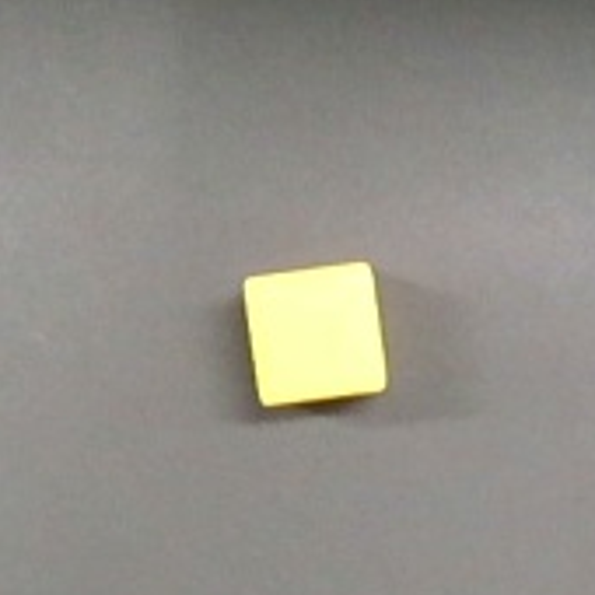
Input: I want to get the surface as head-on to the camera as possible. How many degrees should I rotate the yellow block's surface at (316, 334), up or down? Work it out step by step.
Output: Normal (right, down, forward): [-0.03, -0.10, -0.99]
Result: turn it down by 4°
